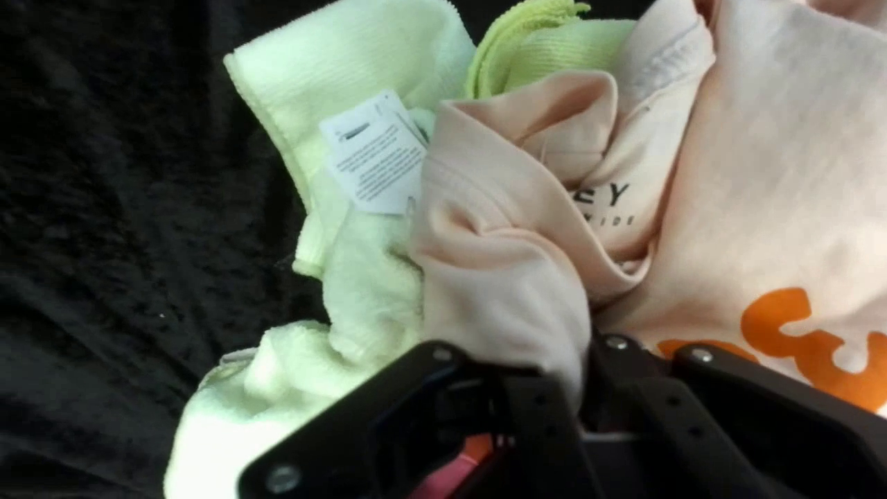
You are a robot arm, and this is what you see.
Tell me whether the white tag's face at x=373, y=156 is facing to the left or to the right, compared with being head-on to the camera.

left

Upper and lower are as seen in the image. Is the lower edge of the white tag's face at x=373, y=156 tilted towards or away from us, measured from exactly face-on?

towards

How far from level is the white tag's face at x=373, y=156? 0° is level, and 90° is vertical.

34 degrees

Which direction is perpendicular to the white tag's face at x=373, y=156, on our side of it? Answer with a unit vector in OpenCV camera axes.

x=-0.20, y=-0.24, z=-0.95

